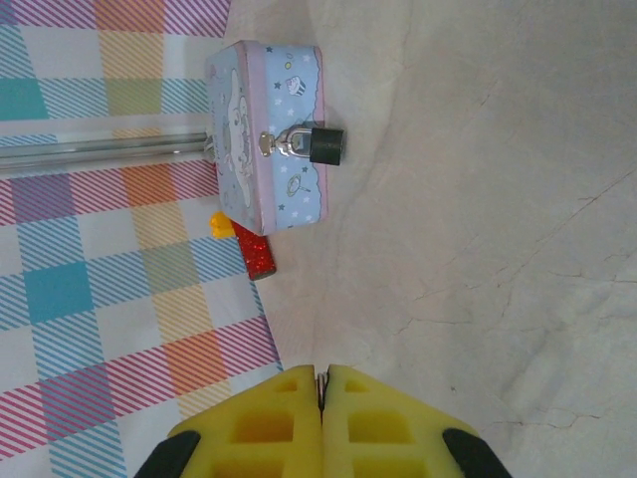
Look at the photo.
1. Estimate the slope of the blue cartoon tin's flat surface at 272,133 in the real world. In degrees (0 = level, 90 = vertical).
88°
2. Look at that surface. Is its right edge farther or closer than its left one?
farther
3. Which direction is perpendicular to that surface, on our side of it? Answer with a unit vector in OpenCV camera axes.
(0.53, 0.23, -0.82)
